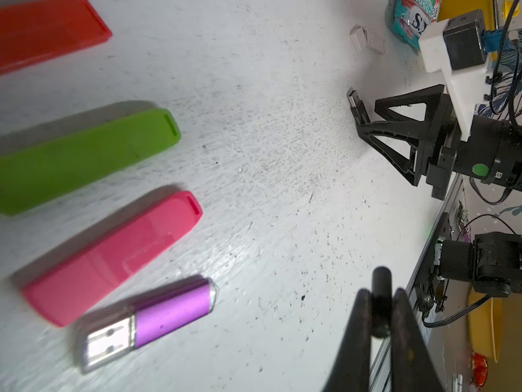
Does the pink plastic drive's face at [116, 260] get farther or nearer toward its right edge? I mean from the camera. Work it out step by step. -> Normal (right, down, forward): x=0.60, y=0.06, z=-0.80
Result: farther
